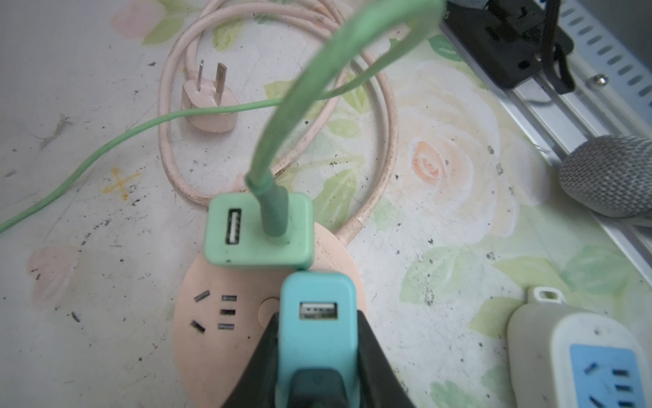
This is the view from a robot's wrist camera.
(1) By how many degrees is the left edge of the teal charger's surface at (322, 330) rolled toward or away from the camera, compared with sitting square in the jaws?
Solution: toward the camera by 1°
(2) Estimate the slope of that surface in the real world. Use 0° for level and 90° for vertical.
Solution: 5°
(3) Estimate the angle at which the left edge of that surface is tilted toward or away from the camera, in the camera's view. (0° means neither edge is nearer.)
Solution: toward the camera by 3°
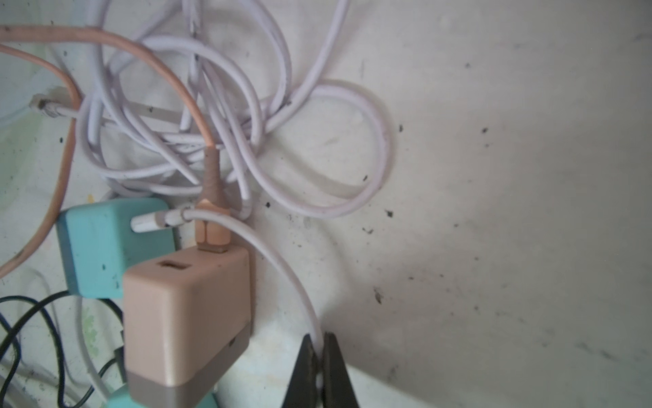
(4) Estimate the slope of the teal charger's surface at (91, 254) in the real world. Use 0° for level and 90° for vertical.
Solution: 2°
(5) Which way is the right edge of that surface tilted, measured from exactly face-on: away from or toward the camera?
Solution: toward the camera
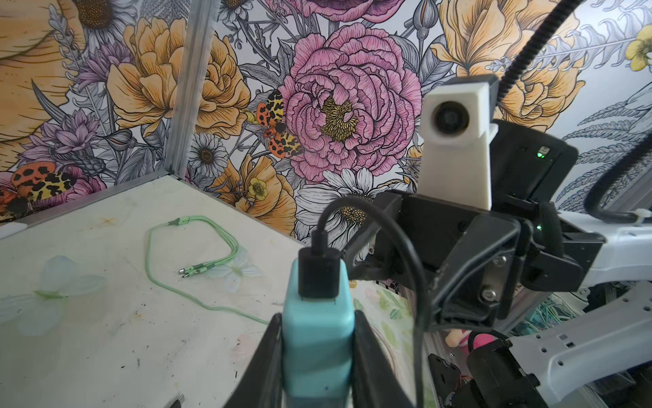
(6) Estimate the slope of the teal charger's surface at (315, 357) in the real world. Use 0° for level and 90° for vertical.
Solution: 75°
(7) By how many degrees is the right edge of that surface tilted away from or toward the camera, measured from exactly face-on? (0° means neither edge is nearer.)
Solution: away from the camera by 2°
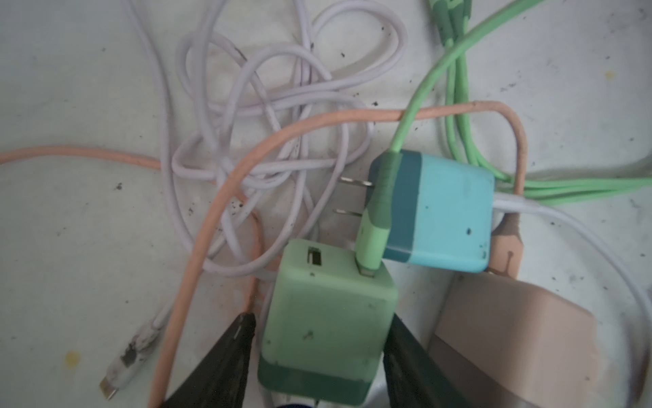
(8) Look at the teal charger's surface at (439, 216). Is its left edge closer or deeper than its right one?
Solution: closer
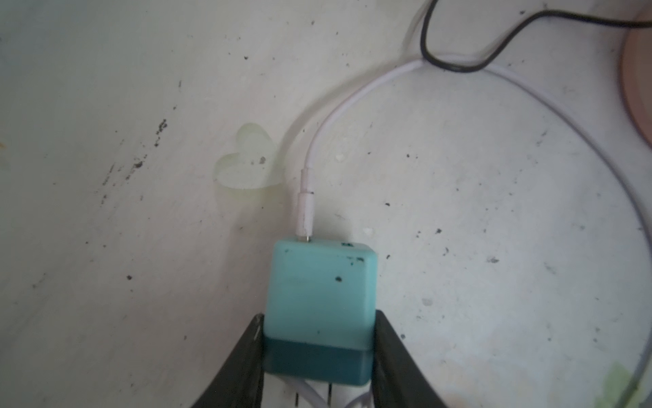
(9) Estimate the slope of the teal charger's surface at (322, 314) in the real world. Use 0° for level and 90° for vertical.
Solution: 6°
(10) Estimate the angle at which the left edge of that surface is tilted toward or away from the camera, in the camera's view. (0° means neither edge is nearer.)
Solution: away from the camera by 2°
